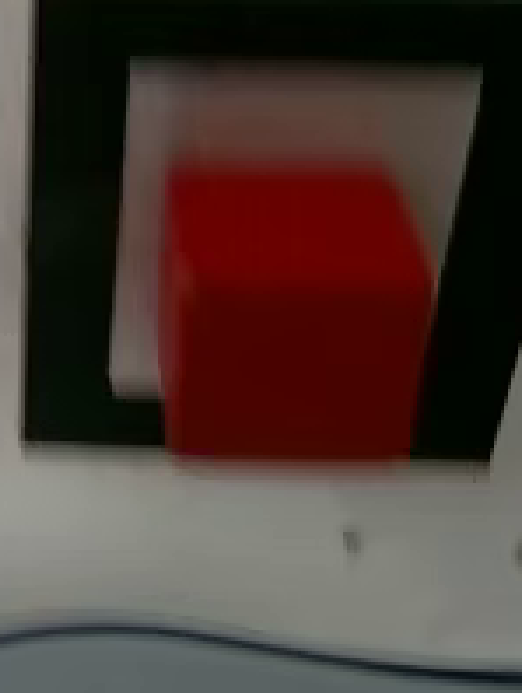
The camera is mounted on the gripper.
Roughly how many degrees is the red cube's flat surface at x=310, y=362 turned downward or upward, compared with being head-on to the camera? Down by 37 degrees.
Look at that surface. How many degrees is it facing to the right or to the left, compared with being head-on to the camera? Right by 11 degrees.
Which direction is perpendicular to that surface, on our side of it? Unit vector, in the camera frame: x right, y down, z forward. [0.13, 0.58, -0.81]
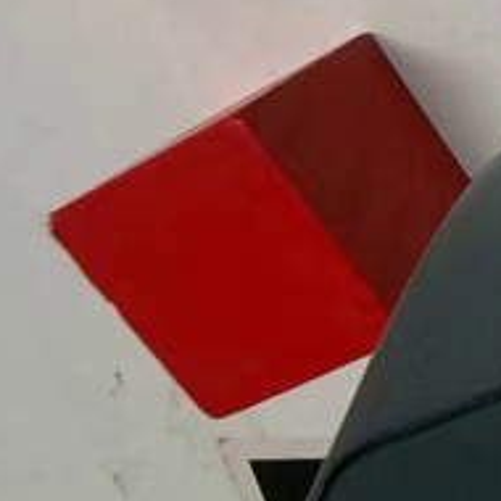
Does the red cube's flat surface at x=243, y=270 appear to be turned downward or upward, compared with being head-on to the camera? Down.
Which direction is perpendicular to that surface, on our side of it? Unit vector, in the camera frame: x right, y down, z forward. [-0.47, 0.45, -0.76]
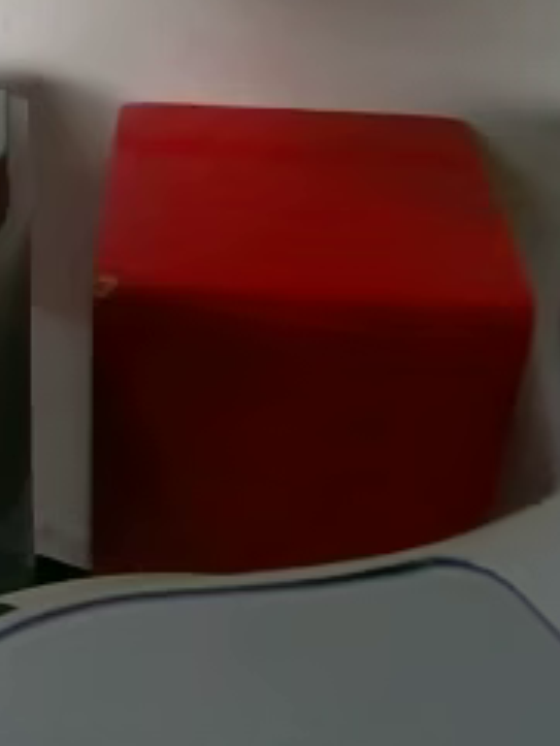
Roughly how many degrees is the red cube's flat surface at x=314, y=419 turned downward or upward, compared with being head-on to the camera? Down by 34 degrees.
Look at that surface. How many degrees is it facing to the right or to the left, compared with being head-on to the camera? Right by 2 degrees.
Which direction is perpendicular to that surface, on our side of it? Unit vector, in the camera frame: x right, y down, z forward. [0.02, 0.53, -0.85]
